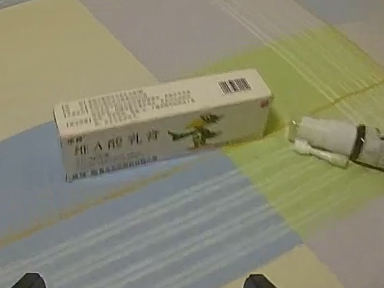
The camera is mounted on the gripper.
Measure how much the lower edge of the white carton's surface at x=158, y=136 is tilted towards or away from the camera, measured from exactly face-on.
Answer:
47° away
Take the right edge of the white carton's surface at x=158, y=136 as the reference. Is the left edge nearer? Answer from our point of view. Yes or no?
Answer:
yes
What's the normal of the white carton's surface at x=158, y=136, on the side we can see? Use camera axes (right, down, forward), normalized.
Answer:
(0.36, 0.70, -0.62)
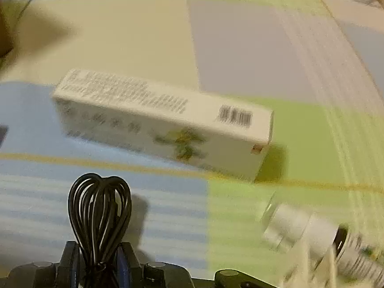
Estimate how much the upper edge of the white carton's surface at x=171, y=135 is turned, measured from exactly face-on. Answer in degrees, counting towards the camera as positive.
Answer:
47
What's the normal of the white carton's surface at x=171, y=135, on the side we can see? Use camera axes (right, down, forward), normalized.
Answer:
(-0.21, 0.73, -0.65)
